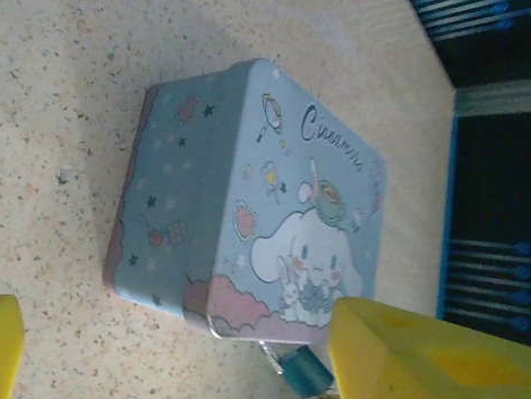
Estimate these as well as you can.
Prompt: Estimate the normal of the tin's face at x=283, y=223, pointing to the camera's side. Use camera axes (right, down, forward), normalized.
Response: [0.83, 0.04, -0.56]

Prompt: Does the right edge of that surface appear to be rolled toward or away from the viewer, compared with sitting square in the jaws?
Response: away

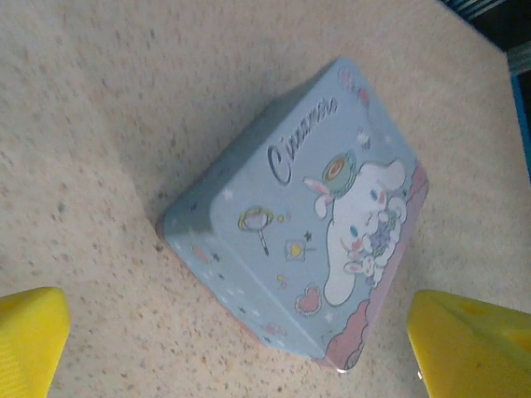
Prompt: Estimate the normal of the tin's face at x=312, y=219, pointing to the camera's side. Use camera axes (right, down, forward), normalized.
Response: [0.61, -0.15, -0.77]

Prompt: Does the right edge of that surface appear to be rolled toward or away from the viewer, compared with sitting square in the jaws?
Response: away

